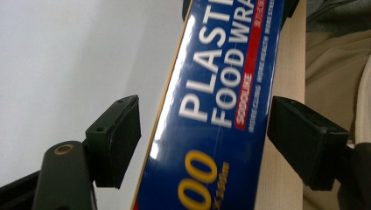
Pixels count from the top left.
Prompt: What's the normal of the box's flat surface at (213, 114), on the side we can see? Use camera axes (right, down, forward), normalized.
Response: (-0.01, -0.20, -0.98)

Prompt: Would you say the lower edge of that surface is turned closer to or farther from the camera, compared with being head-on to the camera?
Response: closer

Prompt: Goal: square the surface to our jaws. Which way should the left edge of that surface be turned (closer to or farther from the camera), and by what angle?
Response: turn it 1° closer to the camera

